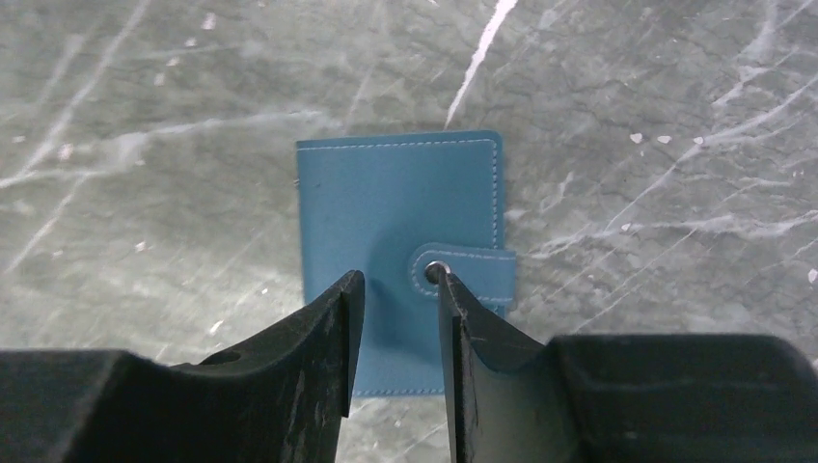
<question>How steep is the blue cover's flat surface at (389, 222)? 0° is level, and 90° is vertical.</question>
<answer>2°.</answer>
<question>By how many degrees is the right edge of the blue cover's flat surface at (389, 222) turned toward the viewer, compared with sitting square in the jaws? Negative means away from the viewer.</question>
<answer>3</answer>
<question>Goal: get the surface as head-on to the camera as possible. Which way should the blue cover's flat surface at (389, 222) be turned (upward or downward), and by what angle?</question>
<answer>Turn it 7° upward.</answer>
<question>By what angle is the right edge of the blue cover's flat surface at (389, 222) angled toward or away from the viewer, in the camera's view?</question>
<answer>7° toward the viewer.</answer>
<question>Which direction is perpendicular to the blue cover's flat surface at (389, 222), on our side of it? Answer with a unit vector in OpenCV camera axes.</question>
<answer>(-0.07, 0.15, -0.99)</answer>
